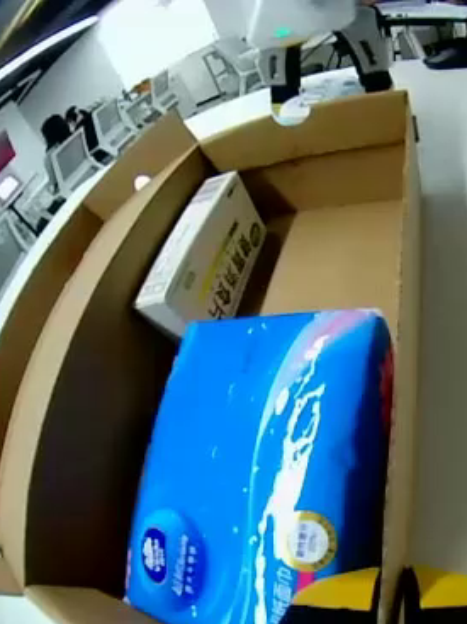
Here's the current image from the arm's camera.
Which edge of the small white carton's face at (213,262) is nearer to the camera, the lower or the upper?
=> lower
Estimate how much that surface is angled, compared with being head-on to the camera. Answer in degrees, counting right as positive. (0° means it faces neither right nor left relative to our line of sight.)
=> 52
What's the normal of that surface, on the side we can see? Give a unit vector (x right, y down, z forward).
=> x=0.81, y=-0.10, z=-0.58
